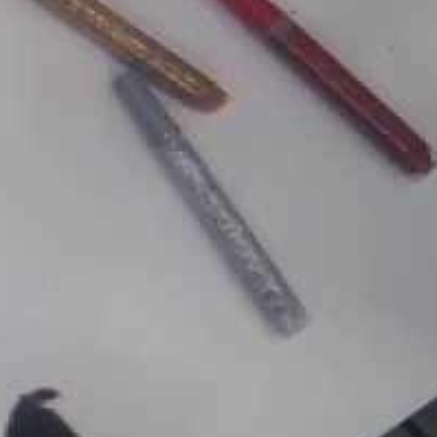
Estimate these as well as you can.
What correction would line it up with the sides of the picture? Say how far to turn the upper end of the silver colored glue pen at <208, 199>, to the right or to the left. turn it 34° right
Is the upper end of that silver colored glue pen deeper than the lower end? no
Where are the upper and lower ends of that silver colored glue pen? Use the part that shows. <123, 73> and <298, 332>
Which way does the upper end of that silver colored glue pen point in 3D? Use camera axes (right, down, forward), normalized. (-0.52, -0.83, -0.19)
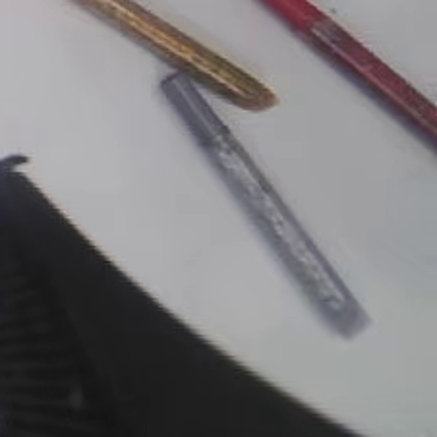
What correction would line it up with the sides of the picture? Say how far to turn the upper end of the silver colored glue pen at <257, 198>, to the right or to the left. turn it 36° right
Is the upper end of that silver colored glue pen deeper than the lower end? no
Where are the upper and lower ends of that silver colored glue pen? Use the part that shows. <170, 77> and <354, 333>
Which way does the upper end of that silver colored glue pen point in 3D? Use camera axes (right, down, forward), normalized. (-0.52, -0.81, -0.28)
